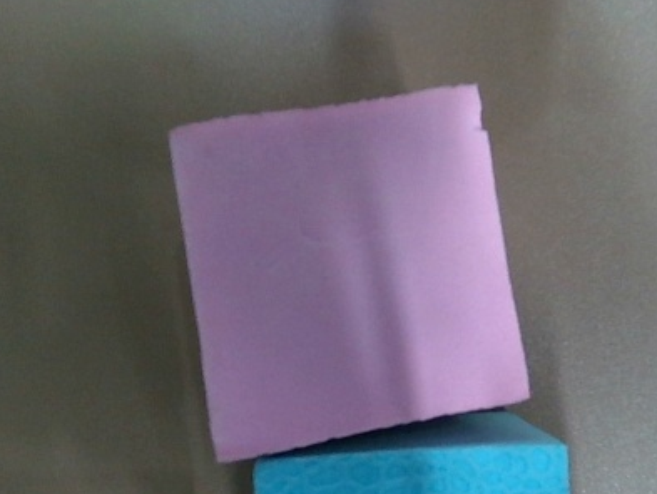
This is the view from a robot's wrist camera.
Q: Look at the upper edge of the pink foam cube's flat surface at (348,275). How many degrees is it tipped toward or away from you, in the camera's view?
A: 6 degrees away
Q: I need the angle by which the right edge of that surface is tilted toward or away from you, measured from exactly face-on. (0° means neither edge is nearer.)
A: 5 degrees toward
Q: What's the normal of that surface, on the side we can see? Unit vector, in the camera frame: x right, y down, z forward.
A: [-0.12, -0.14, -0.98]
